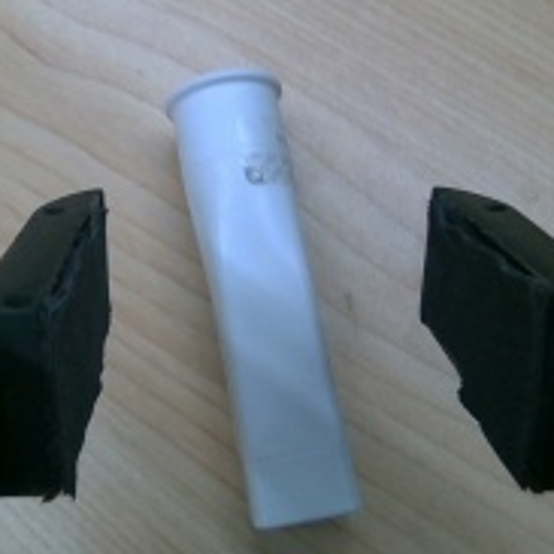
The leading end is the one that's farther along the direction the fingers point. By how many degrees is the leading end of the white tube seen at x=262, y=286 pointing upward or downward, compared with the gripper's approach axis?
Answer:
57 deg up.
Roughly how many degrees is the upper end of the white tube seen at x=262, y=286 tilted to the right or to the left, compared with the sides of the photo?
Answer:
11 deg left.
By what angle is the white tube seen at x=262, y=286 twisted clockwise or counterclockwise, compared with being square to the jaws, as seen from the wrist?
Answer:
12 deg CCW.
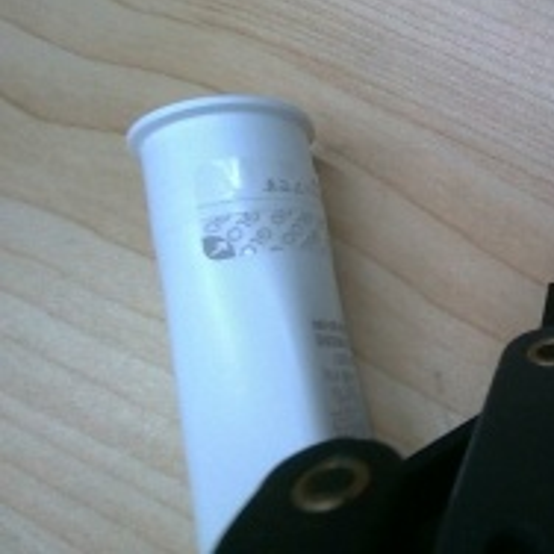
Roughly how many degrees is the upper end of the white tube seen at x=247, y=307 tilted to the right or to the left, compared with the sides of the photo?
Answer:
10 deg left.
